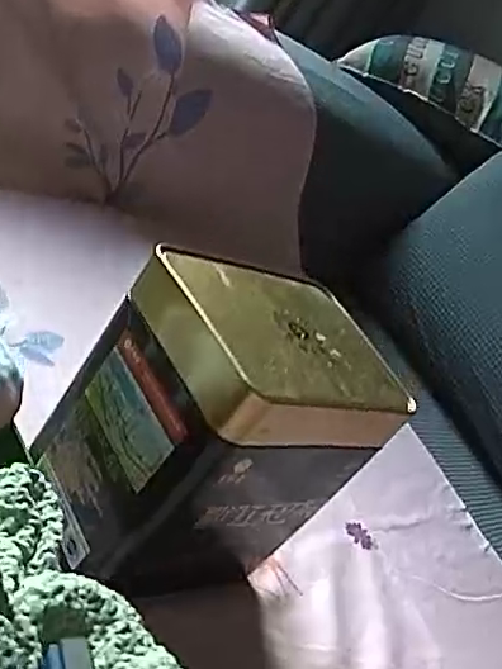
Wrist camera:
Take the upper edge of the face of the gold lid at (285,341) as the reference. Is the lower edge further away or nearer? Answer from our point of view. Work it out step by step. Normal (right, down, forward): (0.57, -0.71, -0.41)
Result: nearer
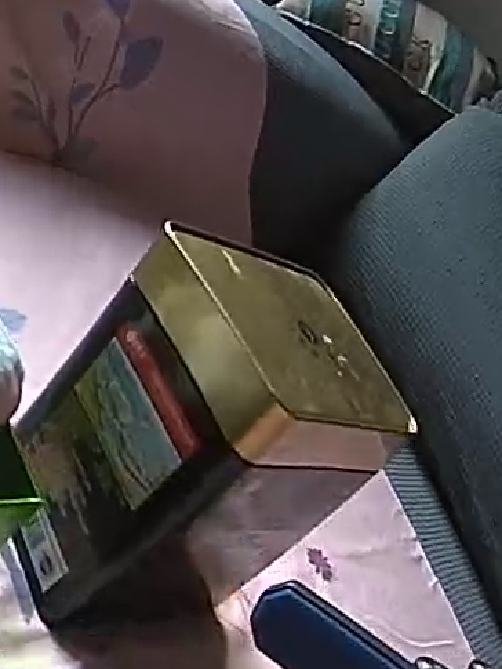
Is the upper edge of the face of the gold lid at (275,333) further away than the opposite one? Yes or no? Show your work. Normal (right, down, forward): (0.64, -0.67, -0.36)
Result: yes
